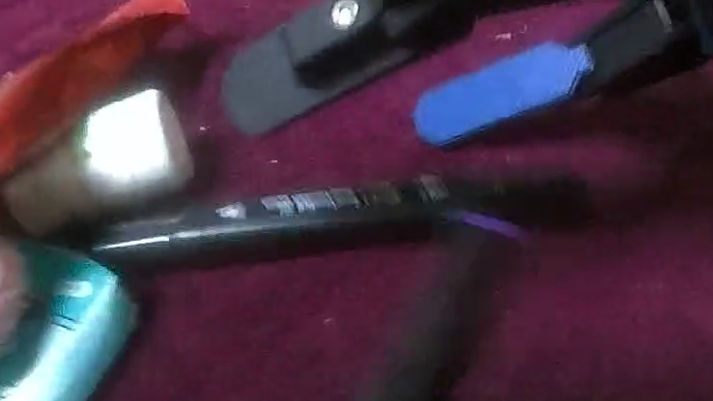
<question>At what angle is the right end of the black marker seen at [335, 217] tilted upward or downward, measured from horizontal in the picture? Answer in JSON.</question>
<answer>{"direction": "up", "degrees": 8}</answer>
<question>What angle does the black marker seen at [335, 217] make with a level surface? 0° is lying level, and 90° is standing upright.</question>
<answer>3°</answer>
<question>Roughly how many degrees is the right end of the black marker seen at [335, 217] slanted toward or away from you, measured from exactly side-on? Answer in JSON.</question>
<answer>{"direction": "away", "degrees": 6}</answer>
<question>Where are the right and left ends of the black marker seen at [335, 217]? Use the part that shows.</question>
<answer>[587, 189] and [84, 256]</answer>
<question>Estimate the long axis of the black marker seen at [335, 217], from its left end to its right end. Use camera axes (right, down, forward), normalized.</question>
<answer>(0.98, -0.13, 0.12)</answer>
